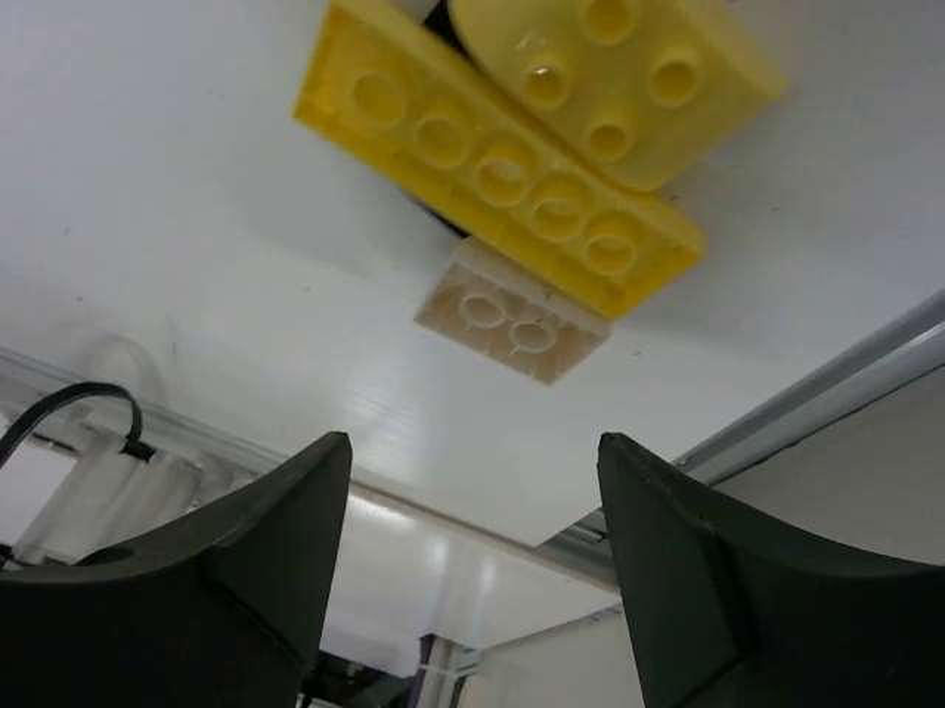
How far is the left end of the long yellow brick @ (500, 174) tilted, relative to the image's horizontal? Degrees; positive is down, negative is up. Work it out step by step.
Ends: left (313, 36); right (668, 299)
Result: -37
